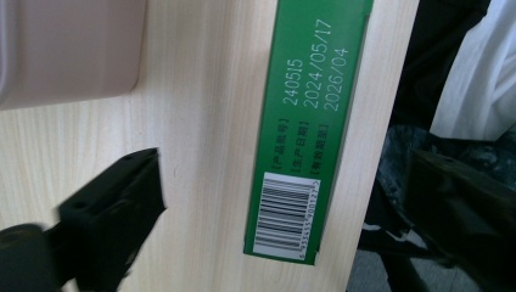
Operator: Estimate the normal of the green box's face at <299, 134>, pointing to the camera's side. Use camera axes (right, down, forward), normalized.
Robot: x=-0.06, y=0.22, z=-0.97
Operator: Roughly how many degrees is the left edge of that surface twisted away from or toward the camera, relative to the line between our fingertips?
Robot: 4 degrees away
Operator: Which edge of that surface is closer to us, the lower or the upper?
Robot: upper
